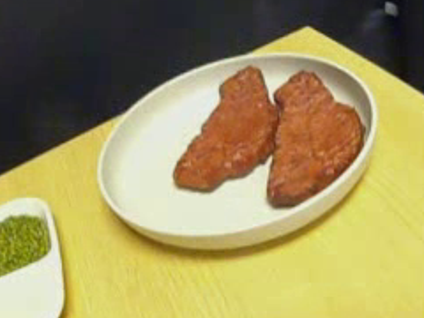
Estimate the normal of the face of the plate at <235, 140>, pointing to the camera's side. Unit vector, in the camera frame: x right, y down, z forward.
[-0.39, -0.69, -0.61]

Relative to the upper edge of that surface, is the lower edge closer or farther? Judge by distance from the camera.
Closer.

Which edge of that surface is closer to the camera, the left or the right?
Right.

